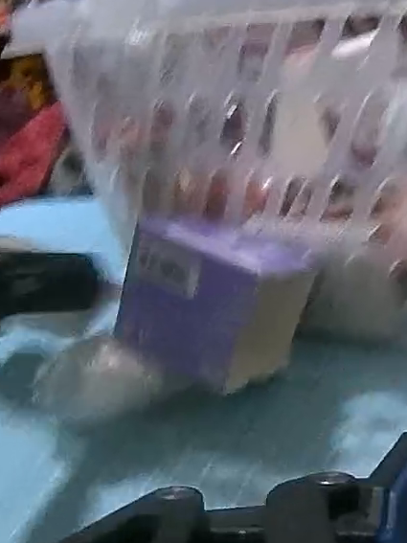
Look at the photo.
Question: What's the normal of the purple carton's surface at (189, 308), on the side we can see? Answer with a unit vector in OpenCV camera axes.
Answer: x=-0.58, y=0.08, z=-0.81

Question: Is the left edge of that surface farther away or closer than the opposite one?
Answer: farther away

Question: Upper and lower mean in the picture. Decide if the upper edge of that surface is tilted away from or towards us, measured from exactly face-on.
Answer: towards

